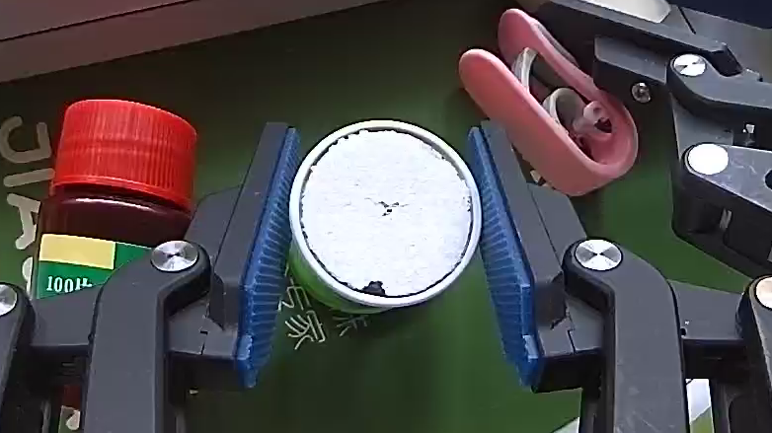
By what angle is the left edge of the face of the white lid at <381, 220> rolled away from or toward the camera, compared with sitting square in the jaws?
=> Toward by 14°.
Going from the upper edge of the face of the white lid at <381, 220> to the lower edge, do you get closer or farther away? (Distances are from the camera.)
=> Closer.
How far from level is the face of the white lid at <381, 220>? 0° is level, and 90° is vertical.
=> 2°.
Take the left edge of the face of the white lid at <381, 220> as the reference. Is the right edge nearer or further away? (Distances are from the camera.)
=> Further away.
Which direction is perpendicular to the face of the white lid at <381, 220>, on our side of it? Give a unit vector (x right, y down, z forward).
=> [0.26, -0.19, -0.95]
